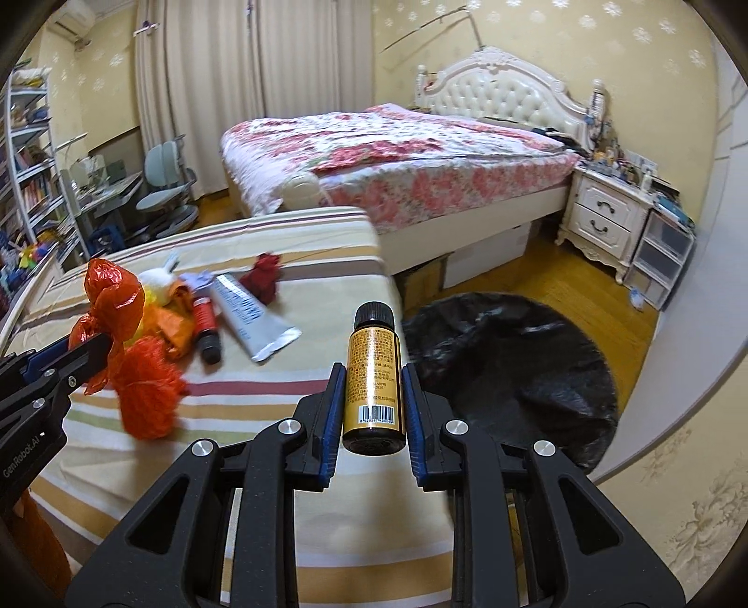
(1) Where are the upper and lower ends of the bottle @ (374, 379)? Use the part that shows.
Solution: (376, 301) and (371, 456)
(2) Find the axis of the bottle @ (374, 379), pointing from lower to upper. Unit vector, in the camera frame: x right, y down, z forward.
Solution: (0.02, -0.68, 0.73)
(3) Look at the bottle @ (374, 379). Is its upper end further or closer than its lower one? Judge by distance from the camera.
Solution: Further
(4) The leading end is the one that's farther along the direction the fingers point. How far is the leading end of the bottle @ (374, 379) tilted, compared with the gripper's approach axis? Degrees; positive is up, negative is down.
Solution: 27
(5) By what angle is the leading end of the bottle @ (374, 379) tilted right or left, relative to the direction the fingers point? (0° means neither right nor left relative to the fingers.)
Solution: Right by 1°
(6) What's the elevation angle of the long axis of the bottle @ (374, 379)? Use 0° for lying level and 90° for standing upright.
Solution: 1°
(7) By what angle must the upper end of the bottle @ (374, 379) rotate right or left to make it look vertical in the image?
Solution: Turn it left by 2°
